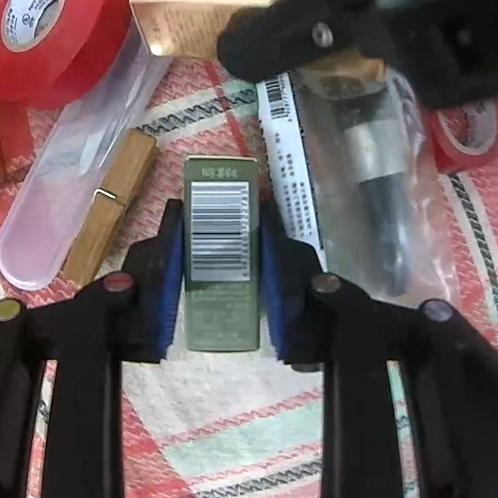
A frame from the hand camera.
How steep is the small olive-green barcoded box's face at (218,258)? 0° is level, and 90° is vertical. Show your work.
Normal (right, down, forward): [0.03, -0.02, -1.00]
Up: [0.11, 0.06, -0.99]
Result: 6 degrees.
